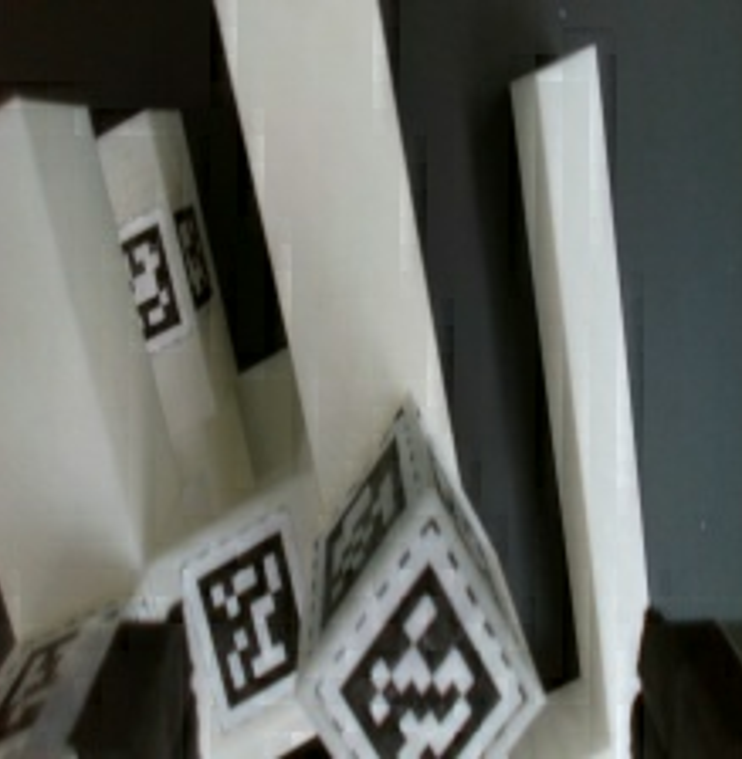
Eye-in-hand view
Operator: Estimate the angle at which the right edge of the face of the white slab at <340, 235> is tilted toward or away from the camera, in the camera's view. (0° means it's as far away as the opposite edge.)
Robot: 0 degrees
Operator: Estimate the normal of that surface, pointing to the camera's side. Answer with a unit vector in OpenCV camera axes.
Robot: (0.05, 0.24, -0.97)
